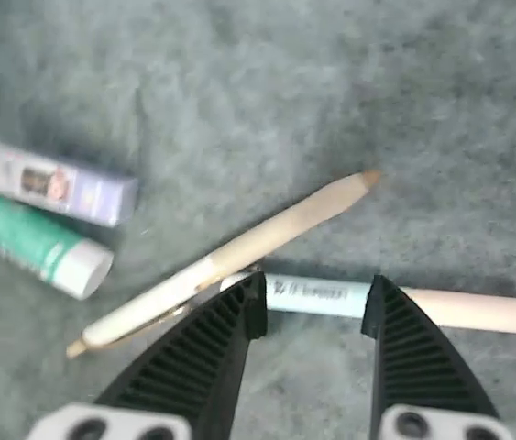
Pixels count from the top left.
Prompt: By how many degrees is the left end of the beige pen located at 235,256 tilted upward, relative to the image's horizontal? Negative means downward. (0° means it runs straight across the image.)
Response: -31

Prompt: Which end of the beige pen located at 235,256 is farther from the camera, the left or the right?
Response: The left end.

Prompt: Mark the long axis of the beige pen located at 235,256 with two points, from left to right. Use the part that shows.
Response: 67,355 and 378,171

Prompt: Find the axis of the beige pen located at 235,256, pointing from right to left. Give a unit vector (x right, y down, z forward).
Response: [-0.83, 0.50, 0.23]

